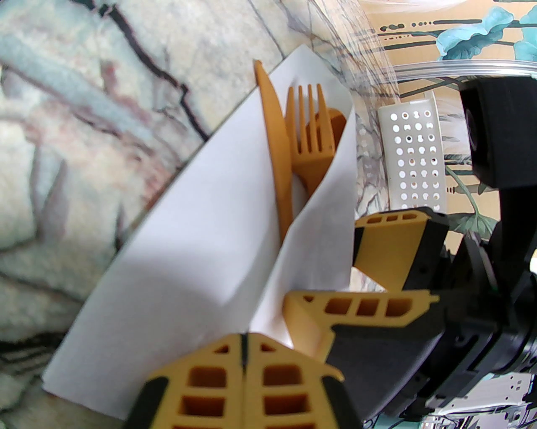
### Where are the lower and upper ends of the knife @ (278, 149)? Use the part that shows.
(289, 241) and (263, 59)

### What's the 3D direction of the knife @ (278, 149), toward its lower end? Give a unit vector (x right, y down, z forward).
[0.13, 0.98, 0.15]

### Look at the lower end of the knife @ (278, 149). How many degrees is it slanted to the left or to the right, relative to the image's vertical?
Right by 8°.

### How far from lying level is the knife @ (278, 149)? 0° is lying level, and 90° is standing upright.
1°.

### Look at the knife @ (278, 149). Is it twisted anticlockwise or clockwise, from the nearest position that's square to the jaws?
Anticlockwise.

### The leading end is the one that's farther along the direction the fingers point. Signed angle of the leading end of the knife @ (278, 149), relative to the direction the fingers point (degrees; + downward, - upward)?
-69

